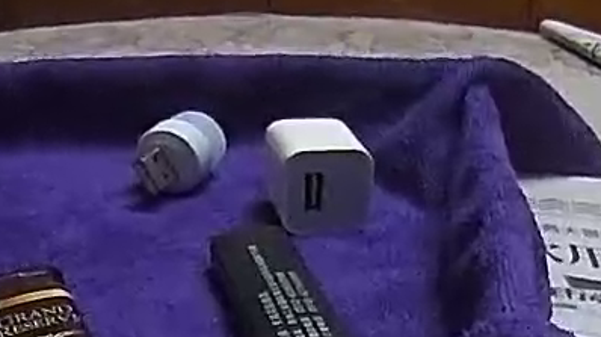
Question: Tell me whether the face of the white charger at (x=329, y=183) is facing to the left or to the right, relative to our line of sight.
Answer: Right

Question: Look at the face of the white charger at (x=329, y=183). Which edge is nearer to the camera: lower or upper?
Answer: Upper

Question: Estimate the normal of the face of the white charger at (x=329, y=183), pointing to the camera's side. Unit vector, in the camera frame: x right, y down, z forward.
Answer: [0.19, 0.32, -0.93]

